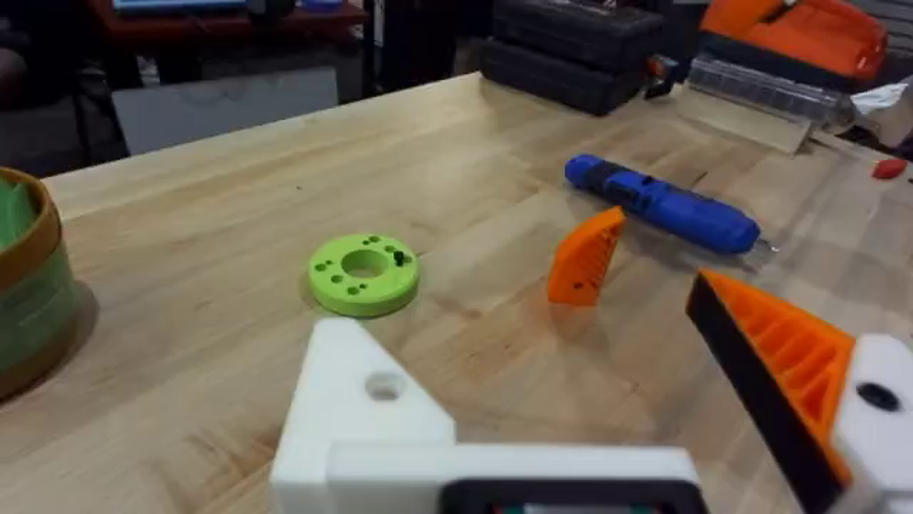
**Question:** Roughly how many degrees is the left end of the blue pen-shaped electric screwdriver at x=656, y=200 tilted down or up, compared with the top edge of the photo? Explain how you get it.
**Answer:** Ends: left x=567, y=161; right x=754, y=244
Result: Up by 24°

